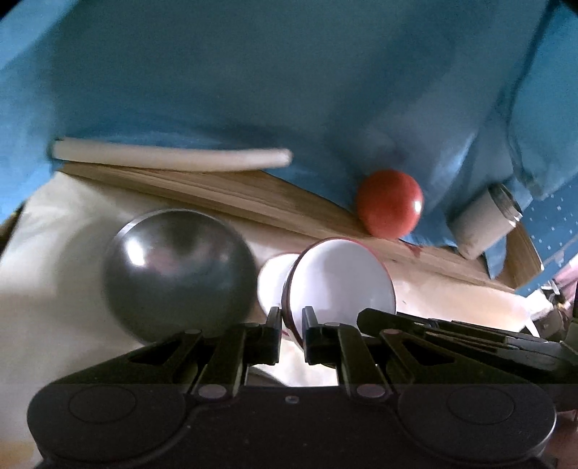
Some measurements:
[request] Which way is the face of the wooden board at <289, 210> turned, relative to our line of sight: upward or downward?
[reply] Up
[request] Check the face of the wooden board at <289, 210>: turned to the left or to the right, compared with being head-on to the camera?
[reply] Right
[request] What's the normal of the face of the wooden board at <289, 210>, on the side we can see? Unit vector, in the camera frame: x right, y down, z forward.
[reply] (0.36, -0.53, -0.77)
